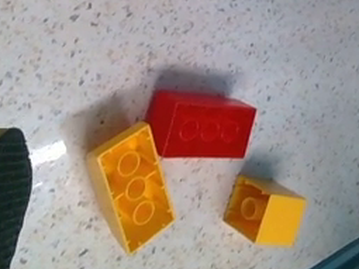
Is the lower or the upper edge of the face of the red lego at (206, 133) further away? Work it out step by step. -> Normal (right, down, forward): [0.58, 0.31, -0.75]
Result: lower
